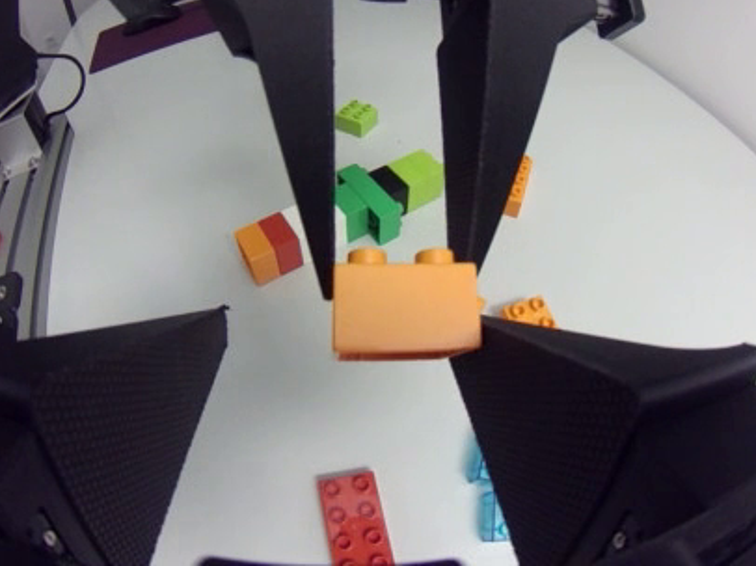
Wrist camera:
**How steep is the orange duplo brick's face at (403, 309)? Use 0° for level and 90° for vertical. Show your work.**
Normal (right, down, forward): x=0.09, y=-0.21, z=-0.97
Up: x=0.02, y=-0.56, z=-0.83
Result: 22 degrees

